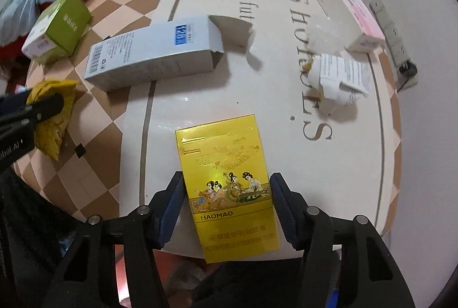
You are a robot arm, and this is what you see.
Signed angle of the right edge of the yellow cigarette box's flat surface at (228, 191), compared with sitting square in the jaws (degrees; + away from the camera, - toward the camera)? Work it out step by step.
Normal (right, down, forward): x=0.04, y=-0.04, z=-1.00
Line between the fingertips: x=1.00, y=0.00, z=0.01
Result: 2

